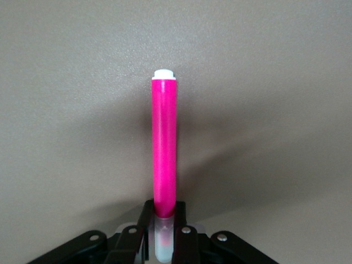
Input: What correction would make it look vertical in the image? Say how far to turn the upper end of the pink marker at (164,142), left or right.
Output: 0 degrees
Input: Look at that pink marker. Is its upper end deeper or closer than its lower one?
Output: closer
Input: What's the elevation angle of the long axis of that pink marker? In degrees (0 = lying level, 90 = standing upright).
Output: 3 degrees
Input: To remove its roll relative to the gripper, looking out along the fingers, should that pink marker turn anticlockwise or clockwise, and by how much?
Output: turn it 2 degrees anticlockwise
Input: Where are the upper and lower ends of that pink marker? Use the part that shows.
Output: (164,69) and (164,218)
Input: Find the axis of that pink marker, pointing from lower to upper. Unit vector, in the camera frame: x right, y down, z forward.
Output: (0.01, -0.97, -0.23)
